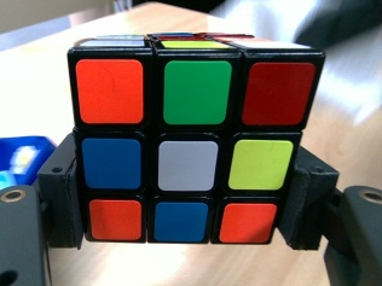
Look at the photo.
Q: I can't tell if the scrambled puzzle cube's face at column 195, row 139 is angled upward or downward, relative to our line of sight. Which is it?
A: Down
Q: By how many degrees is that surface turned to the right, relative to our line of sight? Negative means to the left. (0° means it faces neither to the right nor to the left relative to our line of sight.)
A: 9
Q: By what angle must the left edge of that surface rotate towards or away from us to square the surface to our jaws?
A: Turn it 2 deg towards us
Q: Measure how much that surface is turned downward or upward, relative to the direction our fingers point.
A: 6 deg down
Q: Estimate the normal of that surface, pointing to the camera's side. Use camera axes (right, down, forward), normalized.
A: [0.12, 0.41, -0.90]
